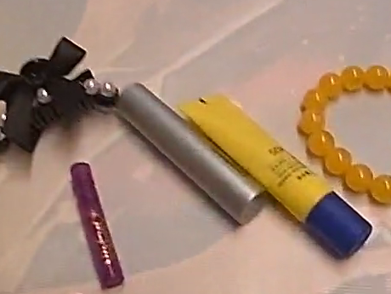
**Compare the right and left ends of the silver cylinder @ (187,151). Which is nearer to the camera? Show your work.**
Ends: left (119,87); right (256,215)
Axis, right to left (right, down, forward): (-0.65, -0.60, 0.47)
Result: The right end

